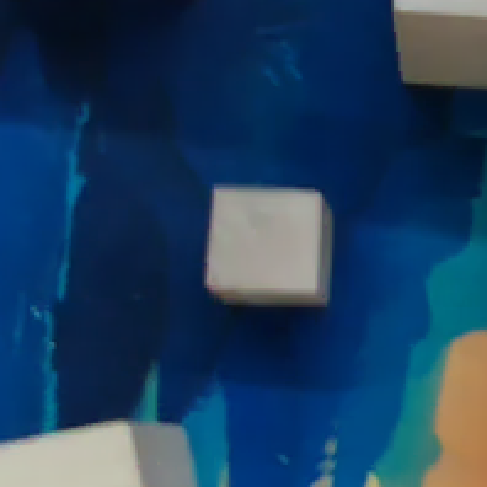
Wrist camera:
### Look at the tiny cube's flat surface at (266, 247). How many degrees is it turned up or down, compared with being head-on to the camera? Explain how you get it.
Normal (right, down, forward): (-0.19, -0.19, -0.96)
Result: Up by 11°.

